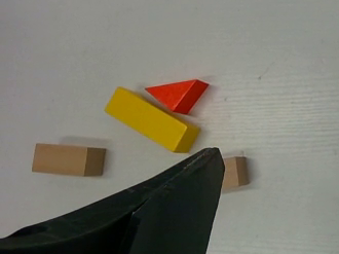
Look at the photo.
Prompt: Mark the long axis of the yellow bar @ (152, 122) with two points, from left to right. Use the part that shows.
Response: (110, 98) and (192, 144)

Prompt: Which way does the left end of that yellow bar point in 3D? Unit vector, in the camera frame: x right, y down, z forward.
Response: [-0.77, -0.46, 0.44]

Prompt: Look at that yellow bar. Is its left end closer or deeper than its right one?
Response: deeper

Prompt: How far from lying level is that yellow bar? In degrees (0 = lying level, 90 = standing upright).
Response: 0°

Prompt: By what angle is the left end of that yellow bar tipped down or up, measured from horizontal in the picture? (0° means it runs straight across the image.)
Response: up by 30°

